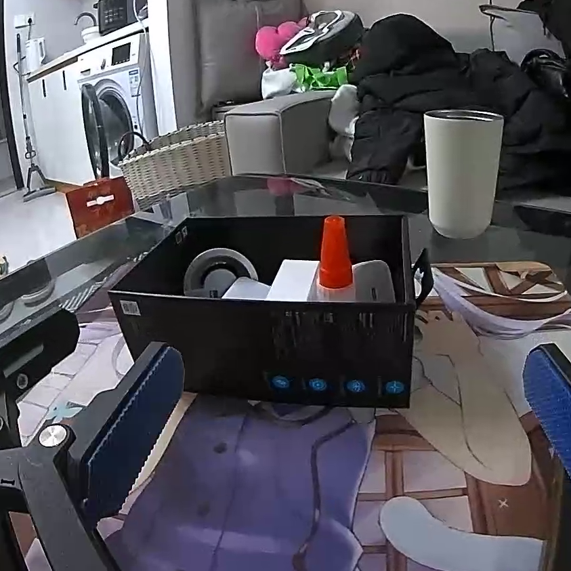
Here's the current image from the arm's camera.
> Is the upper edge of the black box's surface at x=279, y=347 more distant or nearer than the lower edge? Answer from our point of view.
Nearer.
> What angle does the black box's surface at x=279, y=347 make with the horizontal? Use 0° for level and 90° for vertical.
89 deg.
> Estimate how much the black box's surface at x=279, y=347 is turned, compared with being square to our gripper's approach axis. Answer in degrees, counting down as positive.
8
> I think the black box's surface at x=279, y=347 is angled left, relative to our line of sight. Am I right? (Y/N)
Y
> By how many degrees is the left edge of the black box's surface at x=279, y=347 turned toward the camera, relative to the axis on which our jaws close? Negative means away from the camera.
-5
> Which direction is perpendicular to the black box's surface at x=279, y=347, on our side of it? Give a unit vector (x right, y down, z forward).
(-0.22, 0.50, -0.84)
